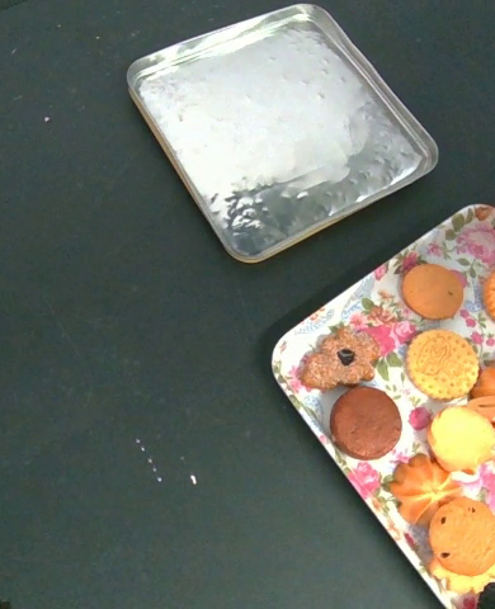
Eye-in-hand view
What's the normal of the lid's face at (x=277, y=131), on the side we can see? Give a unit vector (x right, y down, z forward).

(0.10, -0.34, -0.94)

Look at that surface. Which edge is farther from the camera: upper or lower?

upper

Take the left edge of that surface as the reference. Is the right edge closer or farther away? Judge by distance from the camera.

farther away

